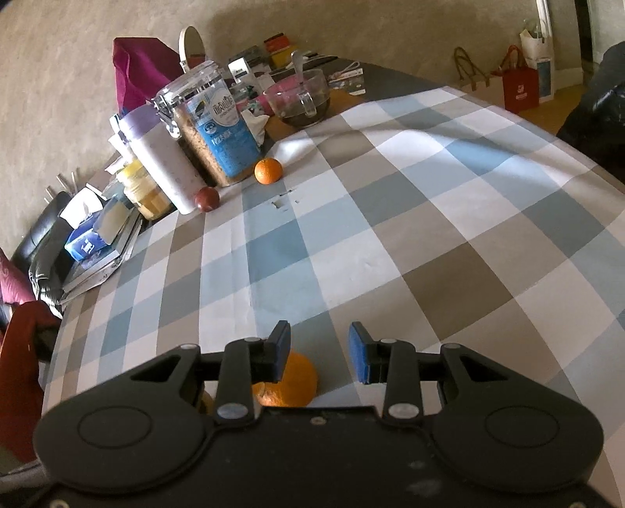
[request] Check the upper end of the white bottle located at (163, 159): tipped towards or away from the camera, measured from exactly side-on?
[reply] Towards the camera.
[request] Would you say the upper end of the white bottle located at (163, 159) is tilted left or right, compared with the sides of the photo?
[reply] Left.
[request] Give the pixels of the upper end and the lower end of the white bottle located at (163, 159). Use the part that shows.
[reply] (132, 110) and (197, 207)
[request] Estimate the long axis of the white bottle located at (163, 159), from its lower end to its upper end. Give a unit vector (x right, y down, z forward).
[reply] x=-0.37, y=-0.66, z=-0.65
